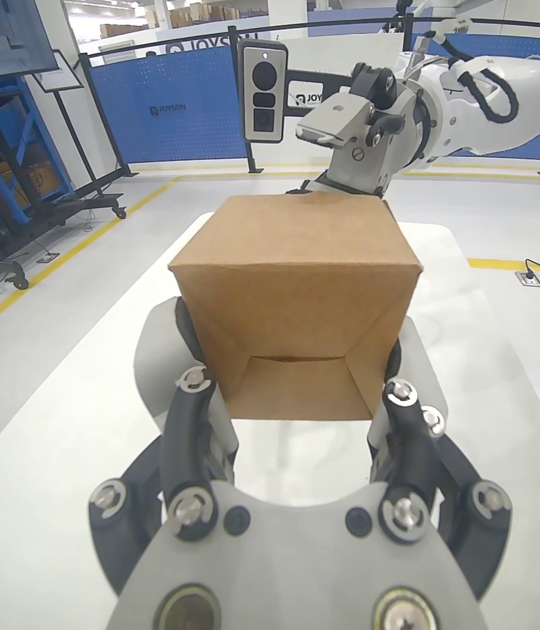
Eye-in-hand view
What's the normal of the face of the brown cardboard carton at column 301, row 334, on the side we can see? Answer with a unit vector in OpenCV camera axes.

[-0.10, 0.53, -0.84]

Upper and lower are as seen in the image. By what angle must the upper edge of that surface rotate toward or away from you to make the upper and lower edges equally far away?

Turn it 36° away from me

